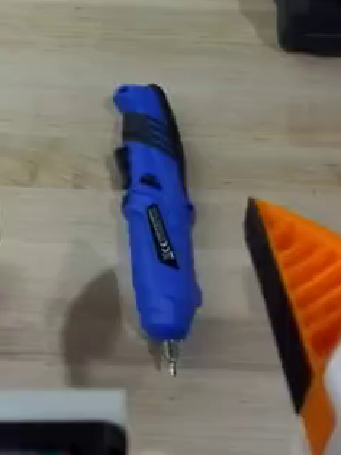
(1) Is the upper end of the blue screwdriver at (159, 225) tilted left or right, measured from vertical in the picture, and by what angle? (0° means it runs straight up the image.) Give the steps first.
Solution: Ends: upper (145, 82); lower (173, 374)
Result: 5° left
